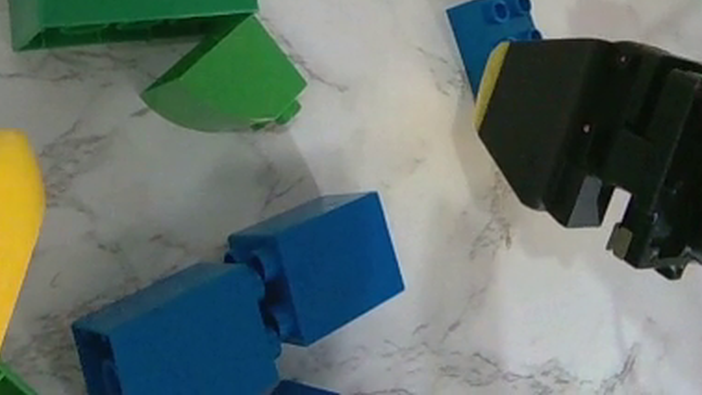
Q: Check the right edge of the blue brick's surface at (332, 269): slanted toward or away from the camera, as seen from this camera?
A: Away.
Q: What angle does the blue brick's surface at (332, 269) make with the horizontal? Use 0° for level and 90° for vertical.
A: 0°.
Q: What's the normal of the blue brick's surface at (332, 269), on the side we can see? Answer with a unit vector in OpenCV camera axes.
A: [0.57, -0.04, -0.82]
